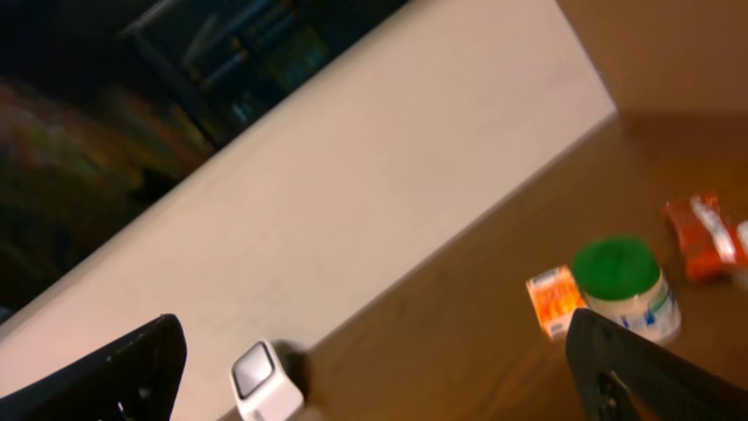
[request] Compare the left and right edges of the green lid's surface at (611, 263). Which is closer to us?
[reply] right
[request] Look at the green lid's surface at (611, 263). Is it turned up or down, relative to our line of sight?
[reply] up
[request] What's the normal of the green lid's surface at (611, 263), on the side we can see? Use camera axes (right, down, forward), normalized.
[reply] x=-0.67, y=-0.64, z=-0.38
